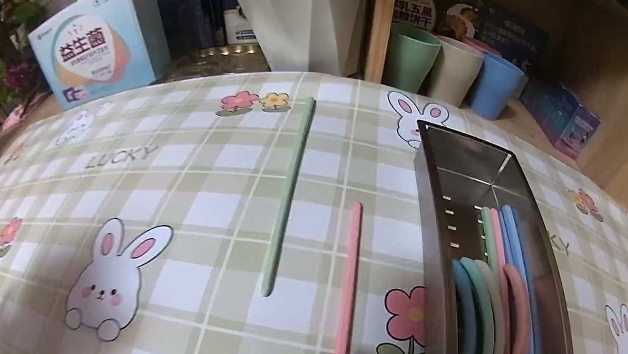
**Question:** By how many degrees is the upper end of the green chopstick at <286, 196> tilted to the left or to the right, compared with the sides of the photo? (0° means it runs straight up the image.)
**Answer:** 14° right

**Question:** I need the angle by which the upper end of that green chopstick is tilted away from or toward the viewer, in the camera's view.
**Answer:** 50° away

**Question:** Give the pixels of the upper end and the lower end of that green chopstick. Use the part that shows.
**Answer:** <312, 98> and <264, 296>

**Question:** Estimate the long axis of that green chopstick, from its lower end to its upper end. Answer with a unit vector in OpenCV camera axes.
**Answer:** x=0.12, y=-0.66, z=0.74

